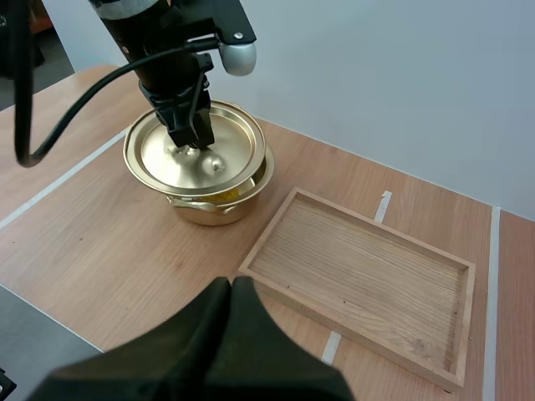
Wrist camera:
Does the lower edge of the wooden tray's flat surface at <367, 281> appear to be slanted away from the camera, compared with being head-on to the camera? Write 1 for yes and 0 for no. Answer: 0
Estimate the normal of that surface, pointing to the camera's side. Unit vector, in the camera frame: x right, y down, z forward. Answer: x=0.07, y=-0.64, z=-0.76
